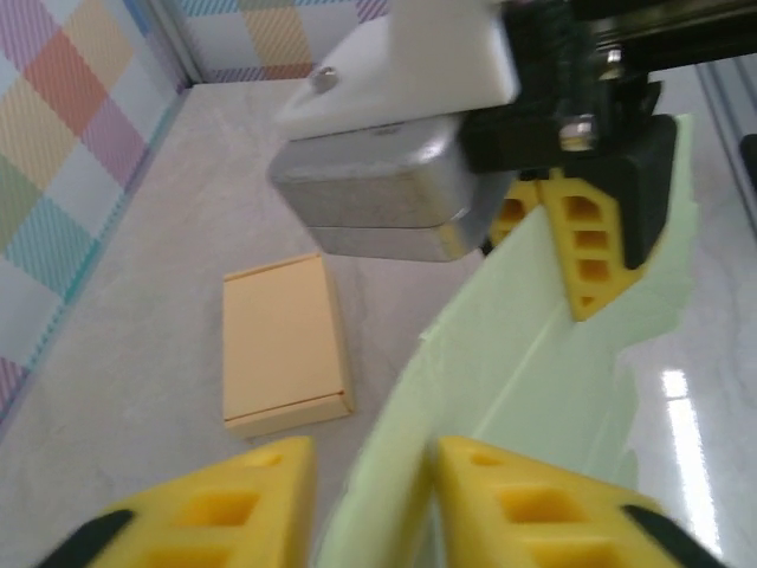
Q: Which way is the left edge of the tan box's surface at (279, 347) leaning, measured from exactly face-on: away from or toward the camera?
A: Away
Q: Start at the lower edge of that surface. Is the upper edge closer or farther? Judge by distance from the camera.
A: Farther
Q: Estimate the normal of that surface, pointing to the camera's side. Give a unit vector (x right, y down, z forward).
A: [-0.16, -0.53, -0.83]
